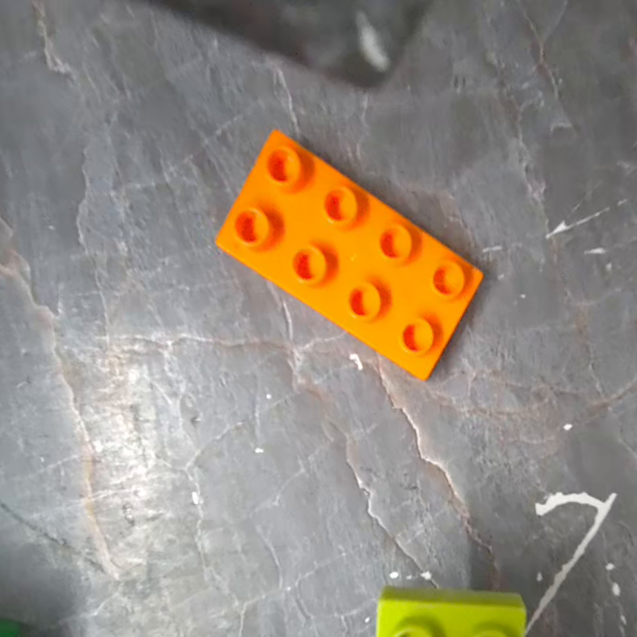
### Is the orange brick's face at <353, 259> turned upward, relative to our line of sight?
yes

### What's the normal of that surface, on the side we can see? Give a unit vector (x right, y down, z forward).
(-0.16, -0.19, -0.97)

